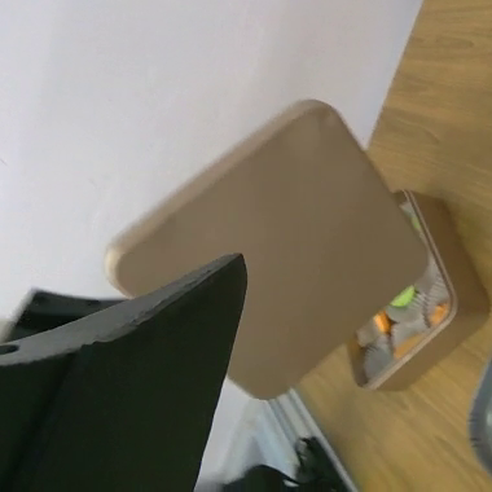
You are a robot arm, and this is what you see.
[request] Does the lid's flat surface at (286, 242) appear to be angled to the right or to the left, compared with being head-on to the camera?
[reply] Right.
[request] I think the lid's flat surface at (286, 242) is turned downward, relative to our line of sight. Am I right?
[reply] Yes.
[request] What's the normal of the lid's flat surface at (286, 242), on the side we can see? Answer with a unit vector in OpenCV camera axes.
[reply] x=0.22, y=0.41, z=-0.88
